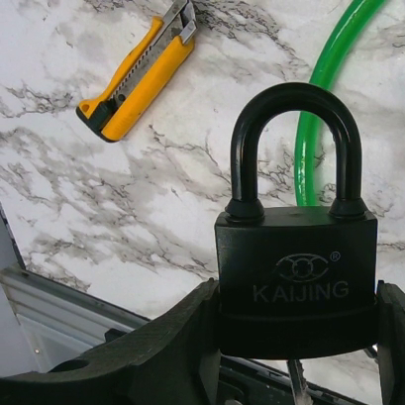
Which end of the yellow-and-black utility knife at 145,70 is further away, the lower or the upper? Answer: Lower
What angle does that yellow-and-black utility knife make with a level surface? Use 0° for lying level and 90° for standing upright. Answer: 1°
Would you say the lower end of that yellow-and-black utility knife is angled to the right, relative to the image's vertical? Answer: No
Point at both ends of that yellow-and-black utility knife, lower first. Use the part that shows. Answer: 99,136 and 193,3
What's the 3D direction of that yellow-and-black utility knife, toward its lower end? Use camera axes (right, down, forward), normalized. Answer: x=-0.53, y=0.48, z=0.69
